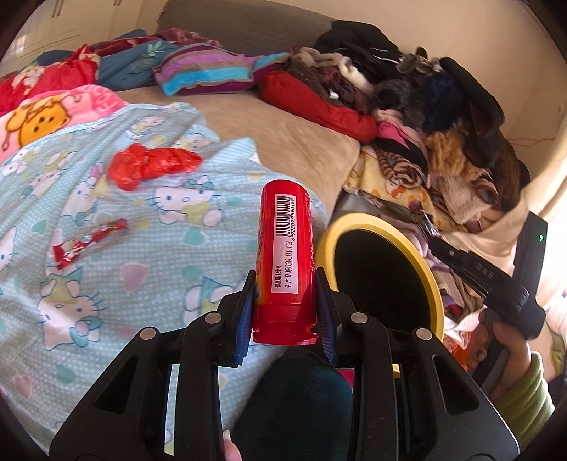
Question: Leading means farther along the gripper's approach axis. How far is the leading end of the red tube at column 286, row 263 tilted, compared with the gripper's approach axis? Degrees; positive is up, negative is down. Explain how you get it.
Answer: Ends: upper column 286, row 179; lower column 285, row 345
Axis, lower to upper (right, down, forward): [0.01, -0.89, 0.46]
Fingers: [-0.01, -0.28, 0.96]
Result: 46

